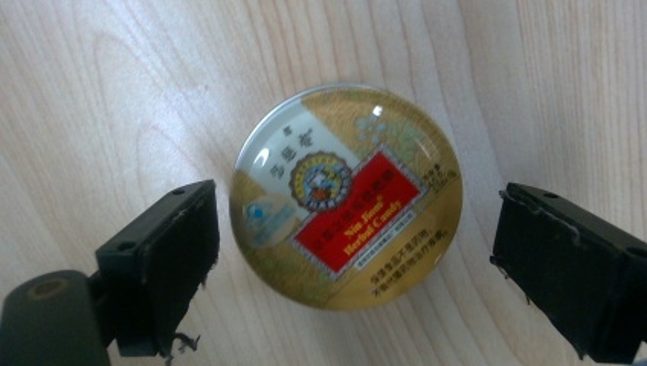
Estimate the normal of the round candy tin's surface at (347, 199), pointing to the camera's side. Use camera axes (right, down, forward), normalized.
x=0.08, y=0.26, z=-0.96

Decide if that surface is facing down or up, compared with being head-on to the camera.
Down.

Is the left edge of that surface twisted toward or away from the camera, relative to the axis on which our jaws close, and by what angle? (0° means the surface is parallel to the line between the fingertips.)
Toward by 4°.

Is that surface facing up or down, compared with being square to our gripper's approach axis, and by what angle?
Up by 3°.

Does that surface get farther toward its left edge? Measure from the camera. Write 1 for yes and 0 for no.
0

